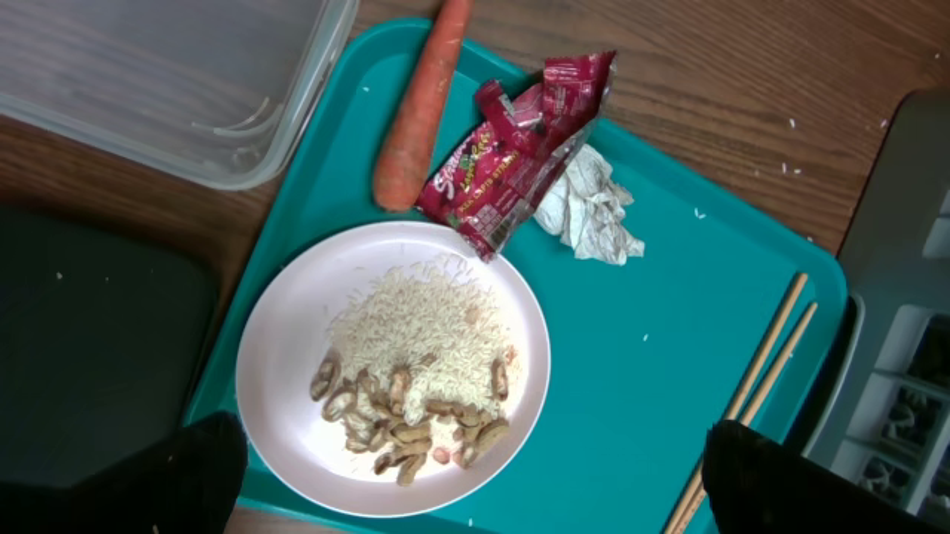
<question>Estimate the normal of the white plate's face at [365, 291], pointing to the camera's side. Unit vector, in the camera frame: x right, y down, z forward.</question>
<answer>(0.21, 0.15, -0.97)</answer>
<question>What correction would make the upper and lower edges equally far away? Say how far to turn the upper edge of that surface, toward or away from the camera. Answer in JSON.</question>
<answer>{"turn": "away", "degrees": 11}</answer>
